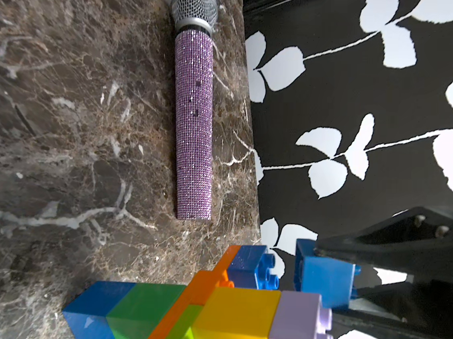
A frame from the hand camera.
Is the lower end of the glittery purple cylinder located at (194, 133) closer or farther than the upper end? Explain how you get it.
Ends: lower (195, 219); upper (192, 29)
Axis, upper to lower (right, down, forward): x=0.01, y=0.98, z=-0.19
Result: Closer.
